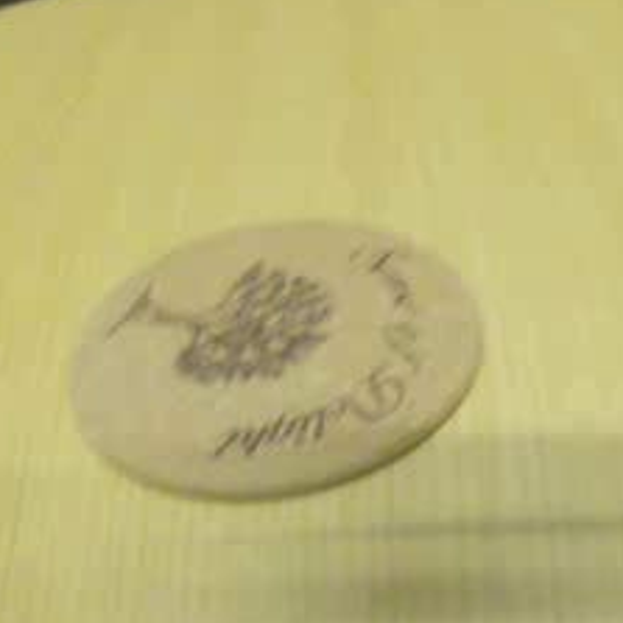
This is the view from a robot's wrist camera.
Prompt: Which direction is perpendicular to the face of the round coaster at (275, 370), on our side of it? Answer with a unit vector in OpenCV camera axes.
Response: (-0.14, -0.69, -0.71)

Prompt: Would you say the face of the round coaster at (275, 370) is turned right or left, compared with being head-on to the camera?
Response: left

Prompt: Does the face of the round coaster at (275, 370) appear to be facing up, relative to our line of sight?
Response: yes

